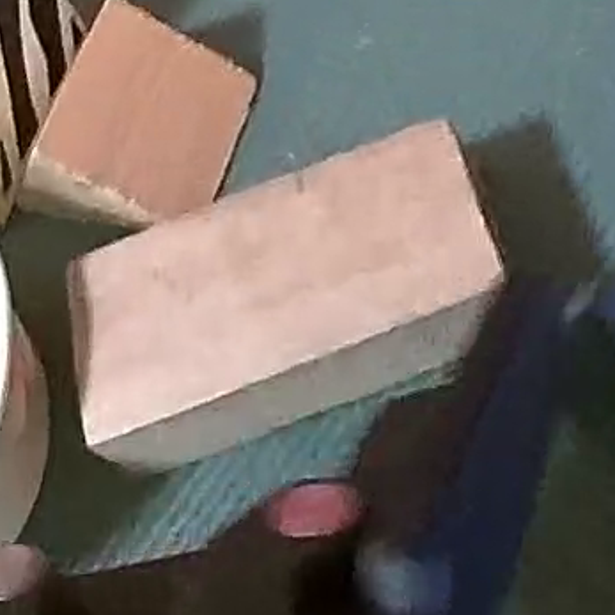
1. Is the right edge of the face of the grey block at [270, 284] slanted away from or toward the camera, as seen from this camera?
Toward
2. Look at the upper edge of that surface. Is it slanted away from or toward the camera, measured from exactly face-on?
Away
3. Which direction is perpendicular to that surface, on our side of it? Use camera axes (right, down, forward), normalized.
(-0.37, -0.39, -0.84)
